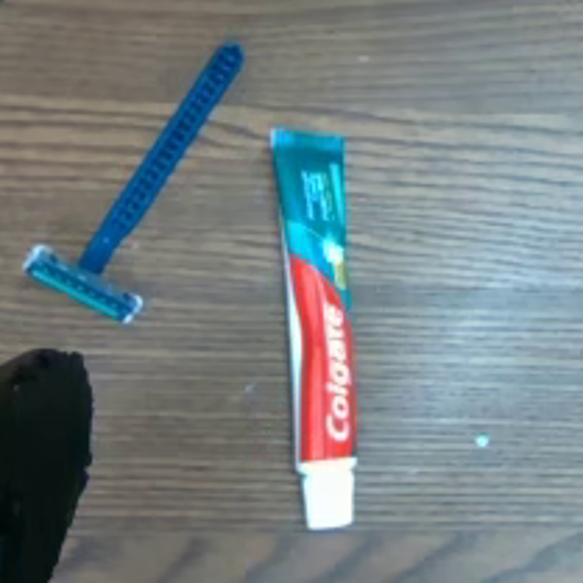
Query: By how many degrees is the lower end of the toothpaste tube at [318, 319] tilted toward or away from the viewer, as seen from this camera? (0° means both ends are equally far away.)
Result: 6° toward the viewer.
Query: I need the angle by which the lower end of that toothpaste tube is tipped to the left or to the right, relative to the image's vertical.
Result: 3° to the right.
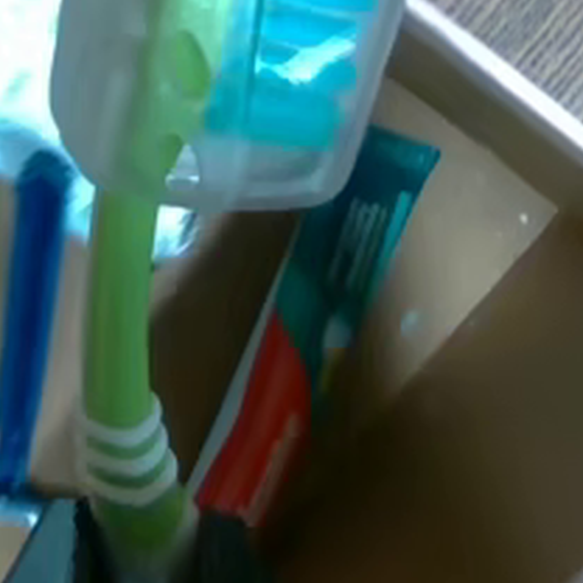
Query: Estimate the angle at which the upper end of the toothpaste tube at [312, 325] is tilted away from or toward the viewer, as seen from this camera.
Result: 7° toward the viewer.
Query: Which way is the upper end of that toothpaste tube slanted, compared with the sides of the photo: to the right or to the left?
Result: To the right.
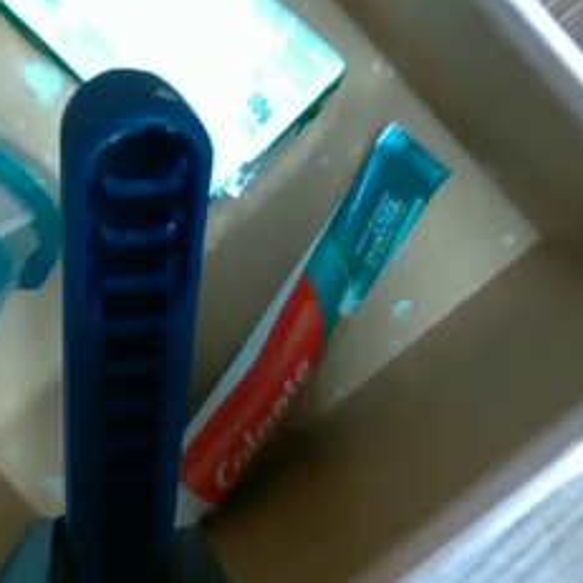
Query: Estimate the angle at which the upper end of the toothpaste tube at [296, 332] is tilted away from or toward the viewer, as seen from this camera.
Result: 5° toward the viewer.
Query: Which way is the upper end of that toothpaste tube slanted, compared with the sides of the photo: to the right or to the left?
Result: To the right.
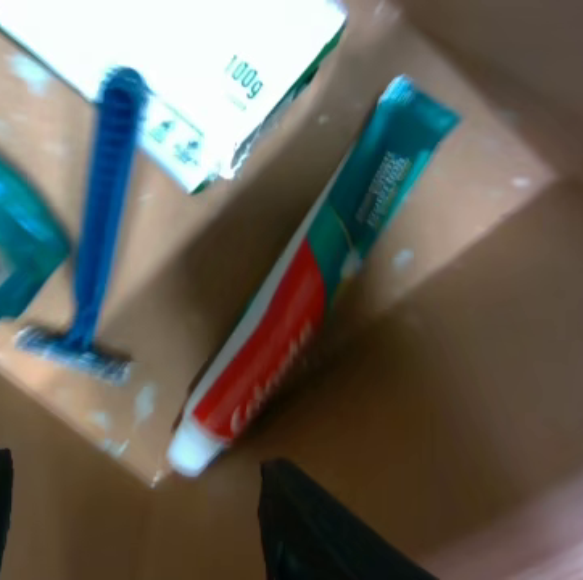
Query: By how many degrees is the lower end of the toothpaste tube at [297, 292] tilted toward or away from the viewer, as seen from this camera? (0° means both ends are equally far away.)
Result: 16° away from the viewer.
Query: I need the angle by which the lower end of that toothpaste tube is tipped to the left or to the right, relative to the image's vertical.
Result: 34° to the left.
